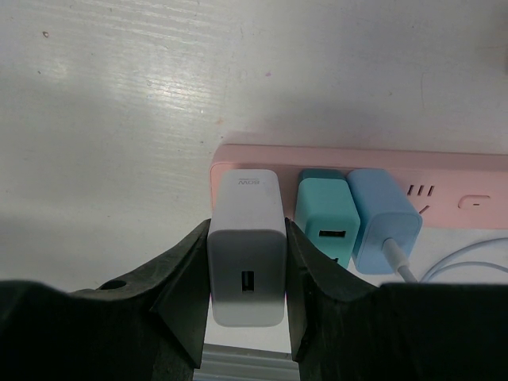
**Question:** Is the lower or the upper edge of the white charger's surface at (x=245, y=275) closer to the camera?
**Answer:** Upper.

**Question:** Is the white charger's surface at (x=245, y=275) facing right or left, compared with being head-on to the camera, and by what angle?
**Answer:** Right by 2 degrees.

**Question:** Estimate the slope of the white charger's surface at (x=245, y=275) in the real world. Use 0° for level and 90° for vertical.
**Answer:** 9 degrees.

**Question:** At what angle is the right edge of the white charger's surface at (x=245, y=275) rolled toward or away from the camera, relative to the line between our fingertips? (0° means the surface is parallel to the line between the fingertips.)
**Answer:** Away by 4 degrees.

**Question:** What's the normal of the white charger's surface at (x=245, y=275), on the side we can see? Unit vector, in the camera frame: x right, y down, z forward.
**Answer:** (0.05, 0.42, -0.91)

